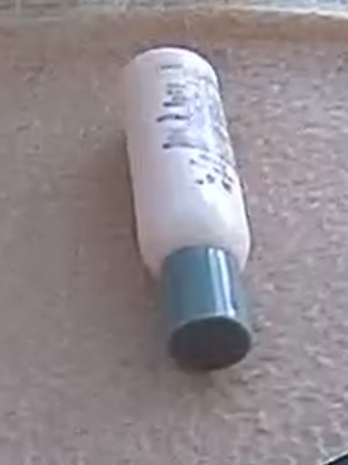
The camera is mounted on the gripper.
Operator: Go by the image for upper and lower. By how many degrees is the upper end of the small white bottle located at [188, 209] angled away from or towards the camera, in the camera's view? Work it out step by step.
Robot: Ends: upper [165, 46]; lower [206, 373]
Axis, lower to upper (right, down, forward): [-0.07, -0.77, 0.63]
Result: Away by 41°
